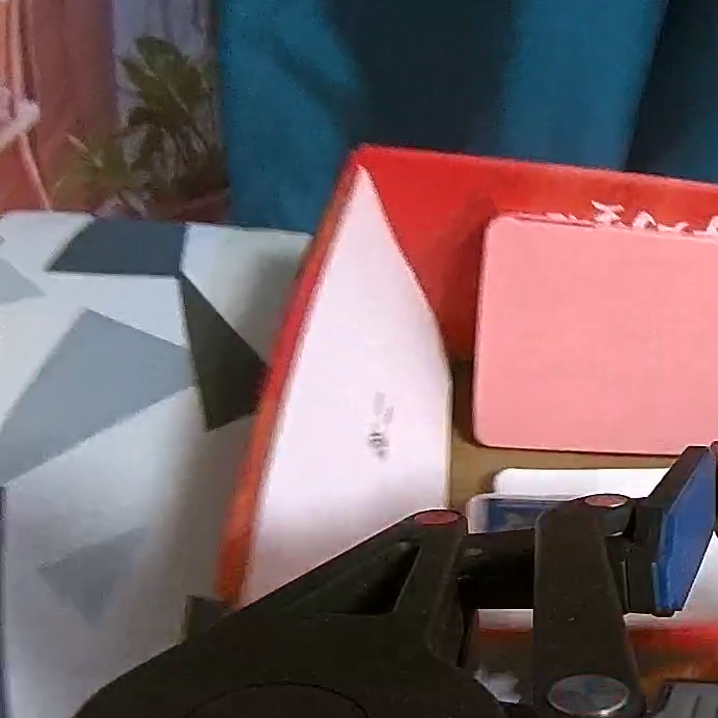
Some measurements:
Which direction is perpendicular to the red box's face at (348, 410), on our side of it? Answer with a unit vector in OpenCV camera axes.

(0.87, -0.27, -0.42)

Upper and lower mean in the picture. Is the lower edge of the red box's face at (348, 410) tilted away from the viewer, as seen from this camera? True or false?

False.

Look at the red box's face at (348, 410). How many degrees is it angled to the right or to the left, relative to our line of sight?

To the right by 62°.

